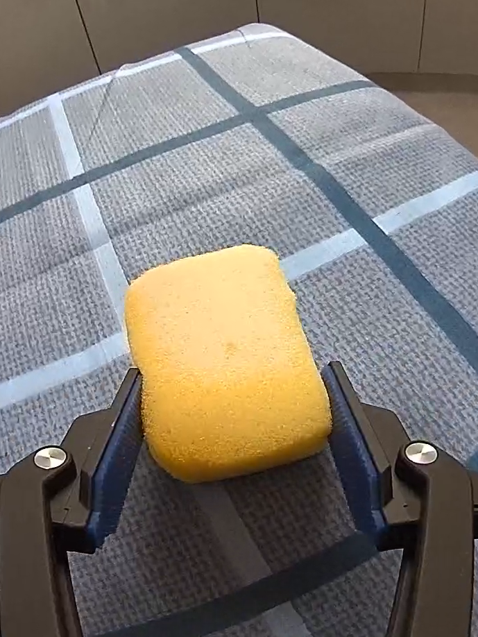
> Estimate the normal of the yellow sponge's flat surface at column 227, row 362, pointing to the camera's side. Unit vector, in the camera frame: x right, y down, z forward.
x=-0.03, y=-0.49, z=-0.87
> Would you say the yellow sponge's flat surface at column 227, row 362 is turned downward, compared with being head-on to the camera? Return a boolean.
false
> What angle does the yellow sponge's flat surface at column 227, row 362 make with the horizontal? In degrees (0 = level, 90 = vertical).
4 degrees
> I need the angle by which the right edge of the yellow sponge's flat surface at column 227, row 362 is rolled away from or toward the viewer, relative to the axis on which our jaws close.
toward the viewer by 3 degrees
